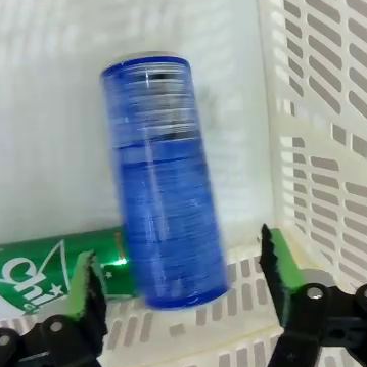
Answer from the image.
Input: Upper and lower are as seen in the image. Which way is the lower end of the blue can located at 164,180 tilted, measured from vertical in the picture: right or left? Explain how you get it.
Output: Ends: lower 187,306; upper 143,54
Result: right
